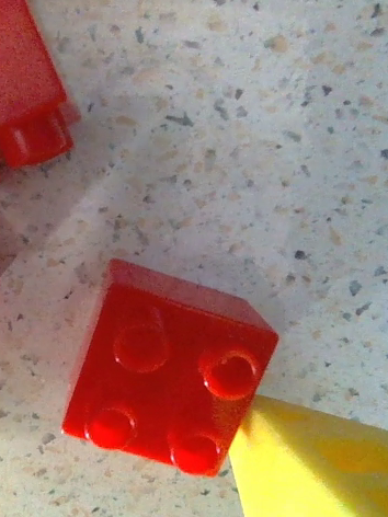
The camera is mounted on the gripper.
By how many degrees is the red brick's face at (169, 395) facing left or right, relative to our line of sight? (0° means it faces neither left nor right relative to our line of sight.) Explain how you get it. Normal (right, down, forward): (0.19, 0.21, -0.96)
Result: 8 degrees right
